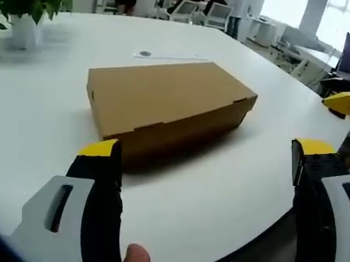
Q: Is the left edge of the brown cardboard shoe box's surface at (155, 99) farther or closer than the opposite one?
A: Closer
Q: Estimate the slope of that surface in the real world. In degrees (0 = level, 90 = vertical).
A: 0°
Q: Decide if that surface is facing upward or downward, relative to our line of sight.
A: Up
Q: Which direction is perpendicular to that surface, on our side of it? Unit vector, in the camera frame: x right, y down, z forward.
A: (0.17, -0.67, -0.72)
